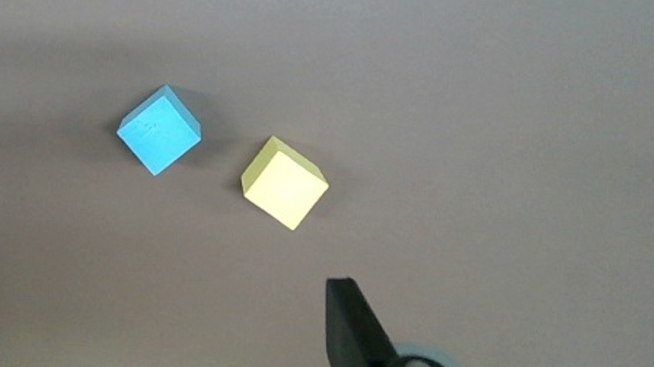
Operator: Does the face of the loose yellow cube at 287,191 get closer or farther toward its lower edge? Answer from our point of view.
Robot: farther
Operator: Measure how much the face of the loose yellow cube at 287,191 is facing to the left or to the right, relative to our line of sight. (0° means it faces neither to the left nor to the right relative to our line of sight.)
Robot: to the right by 8 degrees
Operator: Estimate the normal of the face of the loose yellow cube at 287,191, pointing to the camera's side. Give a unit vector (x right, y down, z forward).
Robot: x=0.19, y=0.35, z=-0.92
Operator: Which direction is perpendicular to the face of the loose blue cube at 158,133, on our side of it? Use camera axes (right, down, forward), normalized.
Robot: x=0.19, y=0.35, z=-0.92
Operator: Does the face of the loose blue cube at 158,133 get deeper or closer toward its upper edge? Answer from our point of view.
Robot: closer
